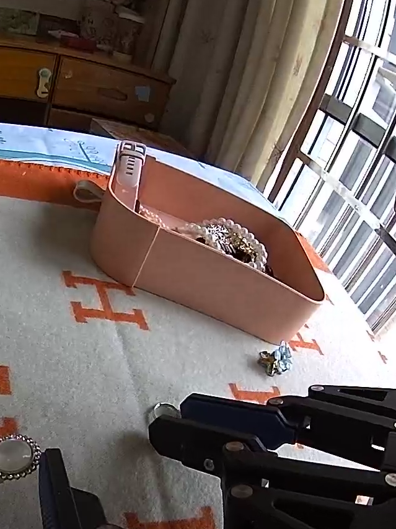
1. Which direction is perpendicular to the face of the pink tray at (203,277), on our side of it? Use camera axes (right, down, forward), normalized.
(0.06, 0.55, -0.83)
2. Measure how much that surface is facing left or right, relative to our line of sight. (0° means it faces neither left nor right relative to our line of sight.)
5 deg right
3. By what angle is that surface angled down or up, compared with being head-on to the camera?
36 deg down
